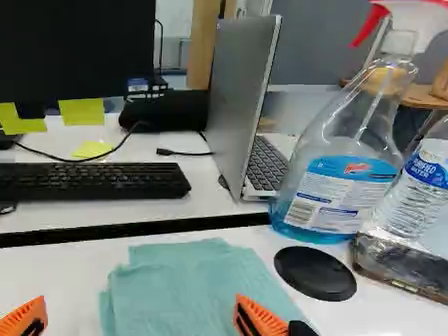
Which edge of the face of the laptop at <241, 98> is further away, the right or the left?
left

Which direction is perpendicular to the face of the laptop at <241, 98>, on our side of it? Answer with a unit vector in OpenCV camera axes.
x=-0.96, y=0.01, z=-0.27

